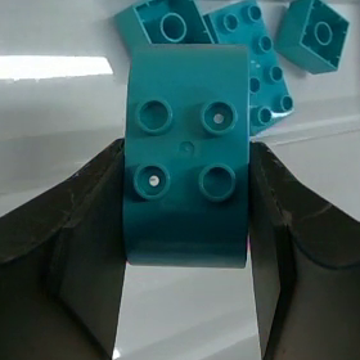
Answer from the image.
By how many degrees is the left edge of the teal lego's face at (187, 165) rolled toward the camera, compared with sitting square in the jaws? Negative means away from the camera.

-2

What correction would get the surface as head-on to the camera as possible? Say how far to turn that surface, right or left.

turn it right by 5 degrees

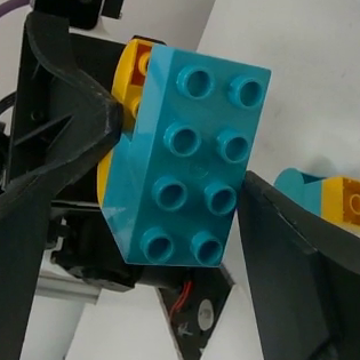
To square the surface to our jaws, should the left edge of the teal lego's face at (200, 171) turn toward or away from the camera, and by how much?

turn it away from the camera by 10 degrees

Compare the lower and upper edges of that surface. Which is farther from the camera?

the lower edge

